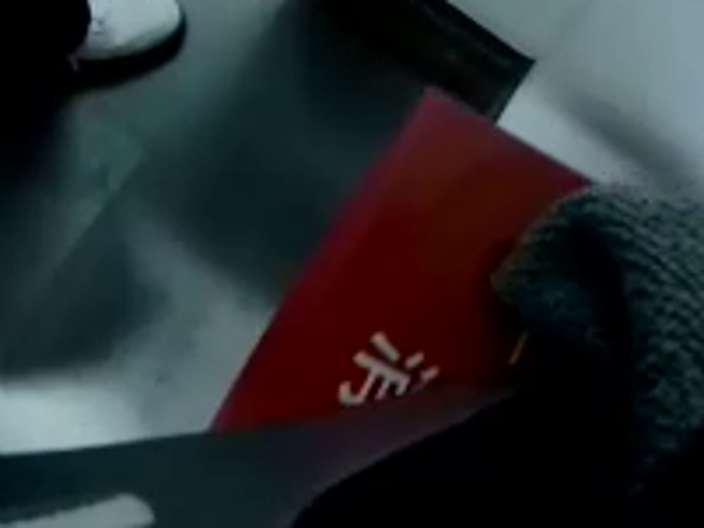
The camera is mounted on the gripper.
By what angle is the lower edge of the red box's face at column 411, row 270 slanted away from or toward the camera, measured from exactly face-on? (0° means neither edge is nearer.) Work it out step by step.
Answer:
Normal (right, down, forward): [-0.02, -0.14, -0.99]
Result: 8 degrees toward the camera.
